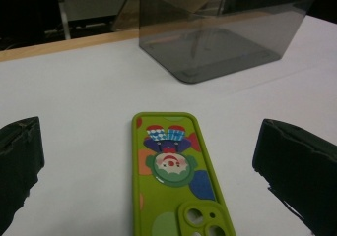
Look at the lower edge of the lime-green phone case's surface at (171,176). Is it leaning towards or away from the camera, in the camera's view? towards
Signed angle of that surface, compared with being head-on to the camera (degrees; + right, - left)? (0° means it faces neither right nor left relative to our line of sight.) 11
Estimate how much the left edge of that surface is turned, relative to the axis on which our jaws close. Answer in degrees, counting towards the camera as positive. 0
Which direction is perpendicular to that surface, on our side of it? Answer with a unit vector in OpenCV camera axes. [0.13, -0.74, -0.66]
